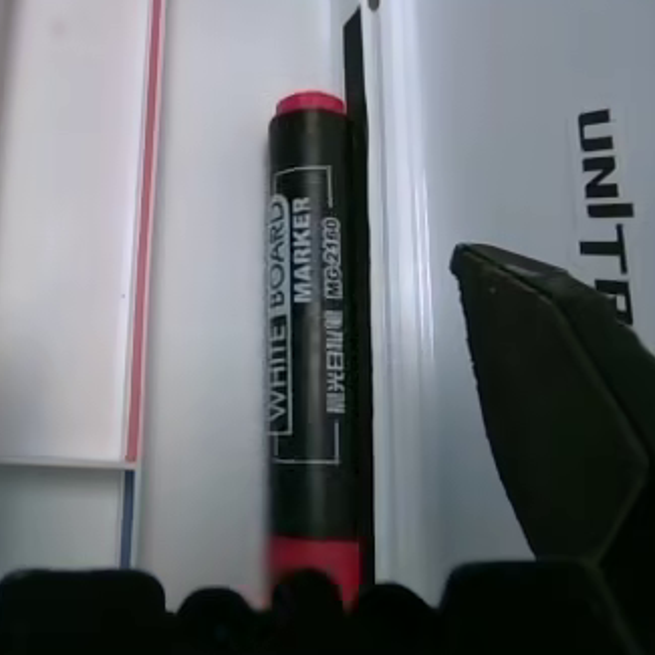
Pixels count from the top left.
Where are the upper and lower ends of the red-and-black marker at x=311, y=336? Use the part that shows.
x=308, y=93 and x=314, y=599
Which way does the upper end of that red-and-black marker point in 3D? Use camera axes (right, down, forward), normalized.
(0.00, -0.99, 0.16)
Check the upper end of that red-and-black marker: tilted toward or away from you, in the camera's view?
away
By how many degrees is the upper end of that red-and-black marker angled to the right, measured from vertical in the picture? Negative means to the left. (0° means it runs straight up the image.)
-1
